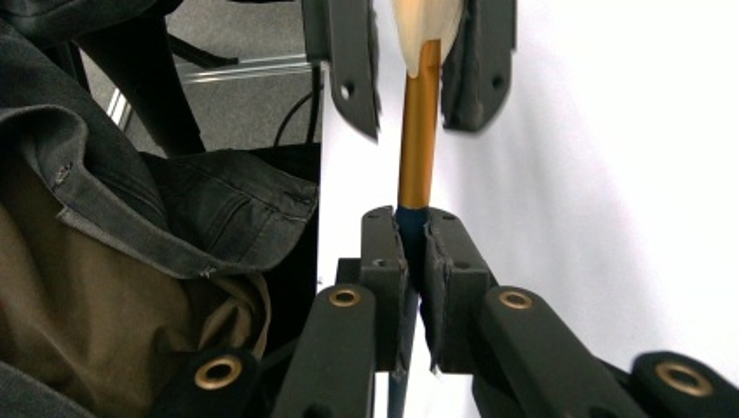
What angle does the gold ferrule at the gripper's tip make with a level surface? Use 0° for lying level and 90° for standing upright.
50 degrees
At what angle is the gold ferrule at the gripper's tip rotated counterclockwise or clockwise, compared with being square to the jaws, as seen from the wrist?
CW by 2 degrees
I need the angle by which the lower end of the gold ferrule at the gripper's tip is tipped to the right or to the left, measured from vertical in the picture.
Left by 6 degrees
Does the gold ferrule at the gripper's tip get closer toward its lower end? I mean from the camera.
No
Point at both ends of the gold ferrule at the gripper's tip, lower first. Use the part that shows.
(412, 208) and (429, 40)
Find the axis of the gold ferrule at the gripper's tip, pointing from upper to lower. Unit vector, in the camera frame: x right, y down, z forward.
[-0.05, 0.92, 0.40]
